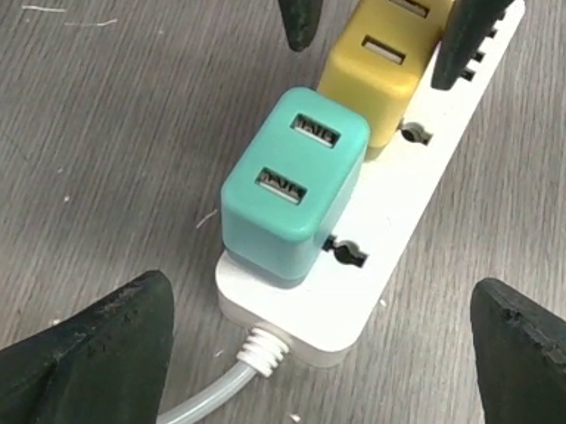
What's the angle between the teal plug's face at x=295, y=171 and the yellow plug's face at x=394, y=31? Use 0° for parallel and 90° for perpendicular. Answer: 0°
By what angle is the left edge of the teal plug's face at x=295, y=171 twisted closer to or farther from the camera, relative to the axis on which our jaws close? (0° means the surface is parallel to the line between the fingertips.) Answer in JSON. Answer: {"direction": "closer", "degrees": 7}
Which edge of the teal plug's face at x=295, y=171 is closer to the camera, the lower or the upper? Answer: the lower edge
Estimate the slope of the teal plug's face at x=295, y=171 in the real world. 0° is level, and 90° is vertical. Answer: 3°
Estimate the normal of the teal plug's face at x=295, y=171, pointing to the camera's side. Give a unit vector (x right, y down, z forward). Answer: x=0.05, y=-0.32, z=-0.95
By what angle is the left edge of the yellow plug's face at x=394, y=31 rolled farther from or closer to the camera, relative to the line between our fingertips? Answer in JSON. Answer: {"direction": "closer", "degrees": 7}
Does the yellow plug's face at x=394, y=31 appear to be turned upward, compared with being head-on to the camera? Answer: yep
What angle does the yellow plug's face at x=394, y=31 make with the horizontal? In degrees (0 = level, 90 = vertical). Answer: 3°
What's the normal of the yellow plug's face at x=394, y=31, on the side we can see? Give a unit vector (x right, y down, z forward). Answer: x=0.05, y=-0.32, z=-0.95
